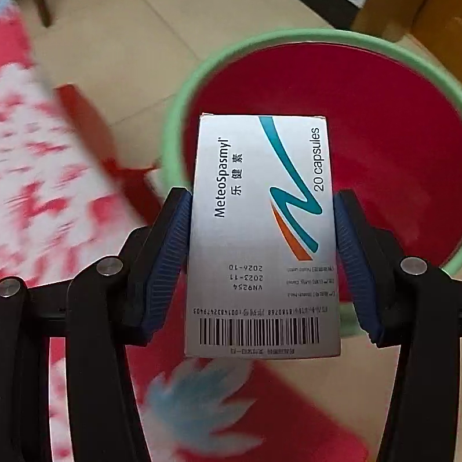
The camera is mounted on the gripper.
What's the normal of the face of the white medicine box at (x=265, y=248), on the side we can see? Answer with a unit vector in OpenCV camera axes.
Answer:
[-0.06, -0.20, -0.98]
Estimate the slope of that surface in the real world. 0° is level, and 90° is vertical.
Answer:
12°
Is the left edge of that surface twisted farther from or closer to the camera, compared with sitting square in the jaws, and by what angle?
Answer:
Closer by 1°
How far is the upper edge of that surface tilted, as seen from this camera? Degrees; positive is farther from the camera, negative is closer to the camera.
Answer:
9
